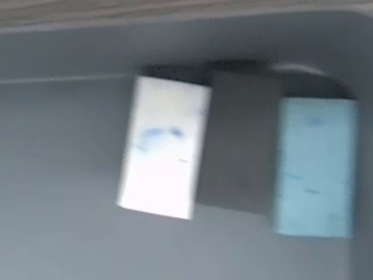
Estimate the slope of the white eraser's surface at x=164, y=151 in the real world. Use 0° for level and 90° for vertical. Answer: 1 deg
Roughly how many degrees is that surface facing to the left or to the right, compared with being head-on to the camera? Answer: right by 2 deg
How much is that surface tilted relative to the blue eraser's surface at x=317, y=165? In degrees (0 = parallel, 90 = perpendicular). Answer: 1 deg
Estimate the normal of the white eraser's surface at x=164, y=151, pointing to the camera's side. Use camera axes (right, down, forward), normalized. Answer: (0.08, -0.01, -1.00)
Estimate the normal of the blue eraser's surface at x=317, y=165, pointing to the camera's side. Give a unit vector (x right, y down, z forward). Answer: (0.06, 0.00, -1.00)
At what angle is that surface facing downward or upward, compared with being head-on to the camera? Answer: down by 3 deg
